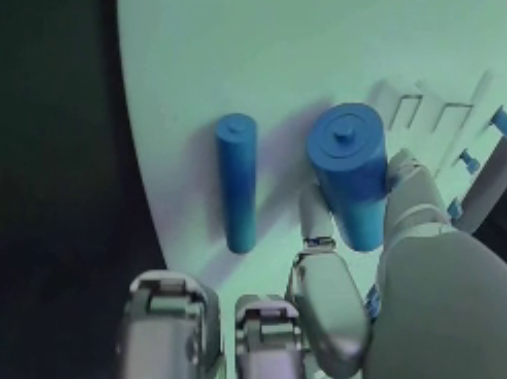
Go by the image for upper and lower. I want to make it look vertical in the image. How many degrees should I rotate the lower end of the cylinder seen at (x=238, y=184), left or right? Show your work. Ends: lower (x=241, y=253); upper (x=238, y=113)
Result: Turn it left by 1°
